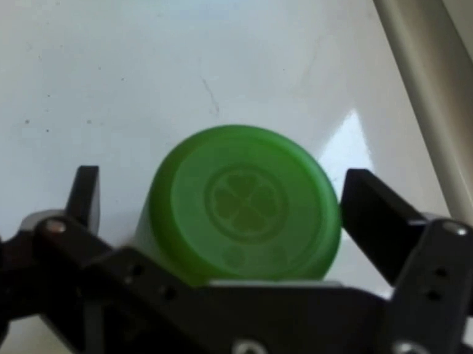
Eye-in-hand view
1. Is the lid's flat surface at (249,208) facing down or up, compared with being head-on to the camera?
up
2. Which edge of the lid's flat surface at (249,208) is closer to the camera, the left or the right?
left
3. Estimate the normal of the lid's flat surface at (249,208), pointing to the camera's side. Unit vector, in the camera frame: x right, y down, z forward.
x=0.18, y=-0.39, z=-0.90
